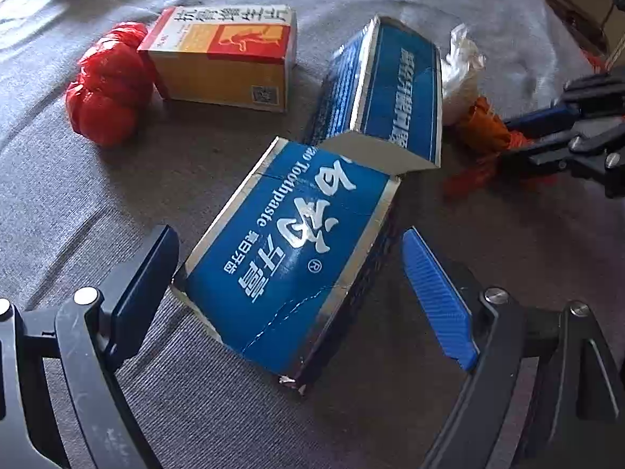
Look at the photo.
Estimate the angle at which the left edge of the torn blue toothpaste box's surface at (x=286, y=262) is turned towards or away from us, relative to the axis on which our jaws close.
0°
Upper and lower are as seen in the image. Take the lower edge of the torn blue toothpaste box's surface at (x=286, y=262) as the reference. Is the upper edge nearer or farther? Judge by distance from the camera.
farther
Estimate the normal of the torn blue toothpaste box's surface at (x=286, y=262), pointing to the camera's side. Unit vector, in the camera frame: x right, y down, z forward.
(0.09, -0.31, -0.95)
